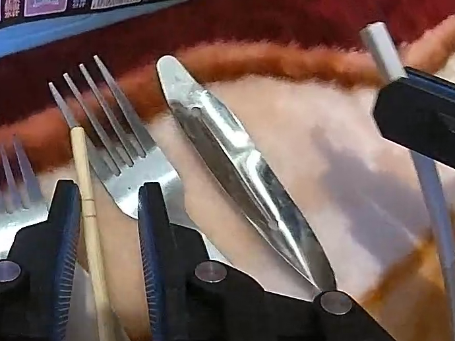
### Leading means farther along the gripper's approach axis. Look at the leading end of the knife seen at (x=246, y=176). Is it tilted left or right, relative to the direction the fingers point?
left

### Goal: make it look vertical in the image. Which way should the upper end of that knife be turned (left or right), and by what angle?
turn it 36° right

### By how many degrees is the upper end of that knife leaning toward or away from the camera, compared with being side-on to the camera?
6° away

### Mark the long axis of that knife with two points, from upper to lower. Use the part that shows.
(x=158, y=59) and (x=329, y=293)

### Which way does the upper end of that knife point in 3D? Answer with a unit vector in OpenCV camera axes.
[-0.59, -0.80, 0.14]

